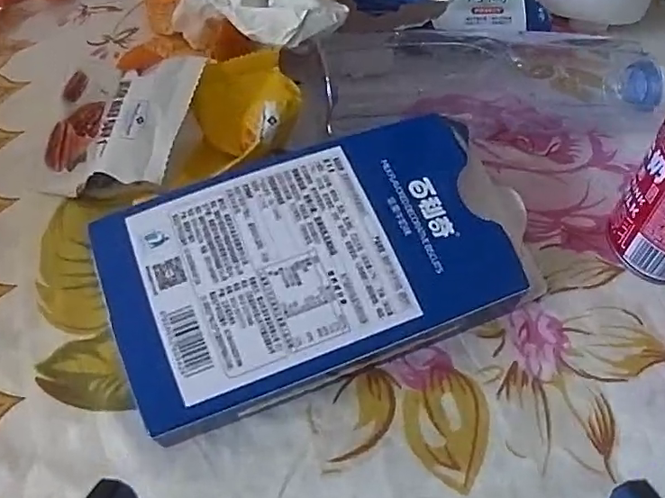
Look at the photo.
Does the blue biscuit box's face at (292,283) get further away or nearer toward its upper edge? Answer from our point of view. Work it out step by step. Normal (right, down, forward): (0.11, -0.42, -0.90)
Result: Further away
